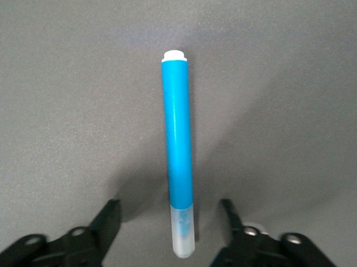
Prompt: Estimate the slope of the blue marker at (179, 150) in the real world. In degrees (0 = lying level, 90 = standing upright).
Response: 1°

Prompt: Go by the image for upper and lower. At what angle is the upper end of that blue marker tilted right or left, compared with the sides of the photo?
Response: 3° left

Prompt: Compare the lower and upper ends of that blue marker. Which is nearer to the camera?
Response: upper

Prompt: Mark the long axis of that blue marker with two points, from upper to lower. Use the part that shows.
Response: (174, 50) and (184, 257)

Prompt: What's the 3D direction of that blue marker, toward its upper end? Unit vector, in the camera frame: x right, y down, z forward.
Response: (-0.05, -0.98, -0.19)

